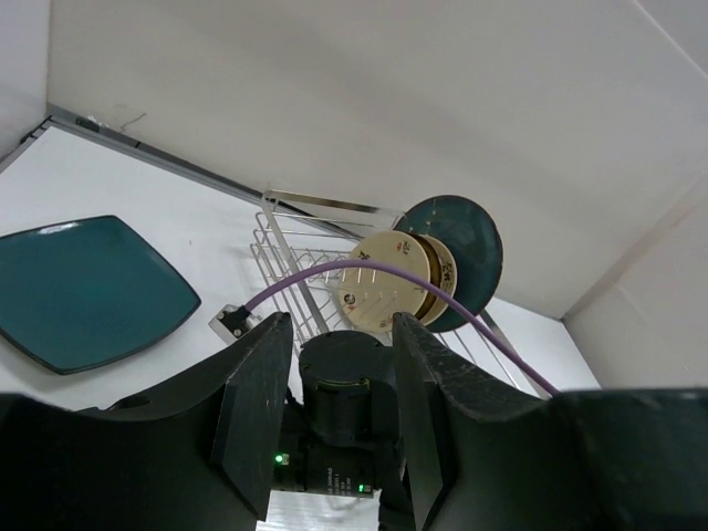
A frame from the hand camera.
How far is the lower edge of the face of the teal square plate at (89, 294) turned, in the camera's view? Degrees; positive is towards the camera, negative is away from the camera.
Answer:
40
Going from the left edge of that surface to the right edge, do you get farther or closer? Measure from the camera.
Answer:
farther
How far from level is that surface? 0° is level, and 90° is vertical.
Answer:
4°
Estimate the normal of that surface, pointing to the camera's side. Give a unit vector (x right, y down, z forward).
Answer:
x=0.49, y=-0.68, z=-0.54
